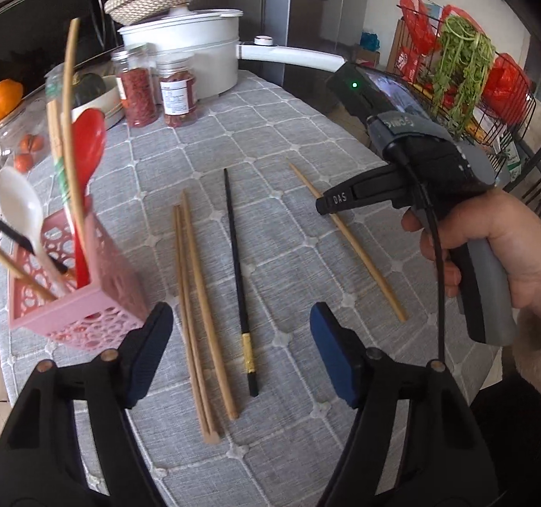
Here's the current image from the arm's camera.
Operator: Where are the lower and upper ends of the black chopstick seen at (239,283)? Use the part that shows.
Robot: (254,396) and (225,168)
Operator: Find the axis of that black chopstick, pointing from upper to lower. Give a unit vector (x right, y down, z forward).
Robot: (0.18, 0.85, -0.50)
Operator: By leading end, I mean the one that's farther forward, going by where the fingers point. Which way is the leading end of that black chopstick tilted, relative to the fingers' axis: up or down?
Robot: up
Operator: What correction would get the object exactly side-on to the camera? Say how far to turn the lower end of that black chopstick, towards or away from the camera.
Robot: turn it away from the camera by 31 degrees
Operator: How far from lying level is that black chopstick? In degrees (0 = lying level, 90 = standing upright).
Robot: 2 degrees
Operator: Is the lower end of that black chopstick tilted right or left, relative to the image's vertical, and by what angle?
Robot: right by 7 degrees
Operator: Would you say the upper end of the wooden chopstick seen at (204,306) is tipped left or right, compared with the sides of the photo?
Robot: left
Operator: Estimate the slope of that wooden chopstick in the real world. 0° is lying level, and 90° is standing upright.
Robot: 1 degree
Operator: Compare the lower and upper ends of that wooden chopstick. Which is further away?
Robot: upper
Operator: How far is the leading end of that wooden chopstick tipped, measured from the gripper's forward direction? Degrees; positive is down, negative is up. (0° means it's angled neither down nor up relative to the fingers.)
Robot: -42
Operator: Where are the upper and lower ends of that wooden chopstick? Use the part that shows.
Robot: (183,190) and (234,419)
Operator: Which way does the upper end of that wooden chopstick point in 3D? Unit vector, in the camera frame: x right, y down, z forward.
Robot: (-0.32, -0.83, 0.46)
